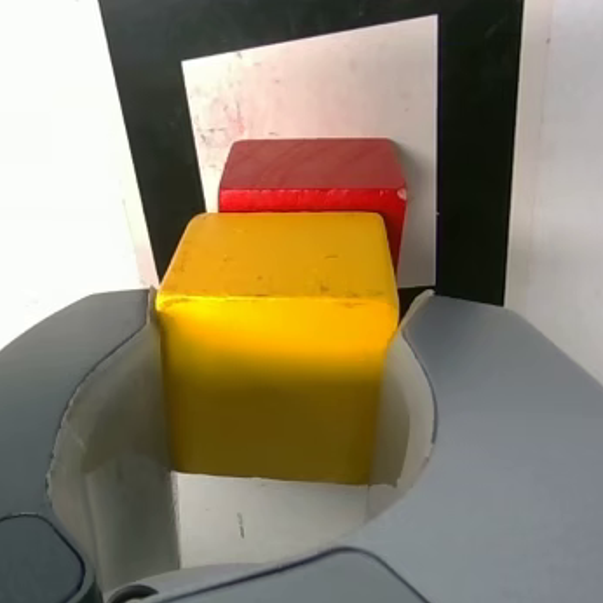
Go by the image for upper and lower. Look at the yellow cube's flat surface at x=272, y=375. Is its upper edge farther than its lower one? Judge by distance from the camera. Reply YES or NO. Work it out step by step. Normal (right, down, forward): (-0.04, 0.40, -0.91)
Result: NO
